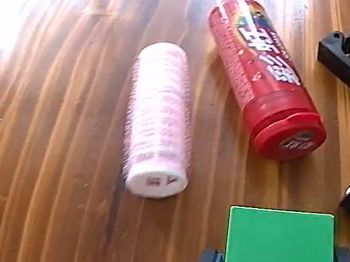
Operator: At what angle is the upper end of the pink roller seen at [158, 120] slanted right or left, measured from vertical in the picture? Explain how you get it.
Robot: Ends: upper [163, 42]; lower [157, 199]
Result: 2 degrees right
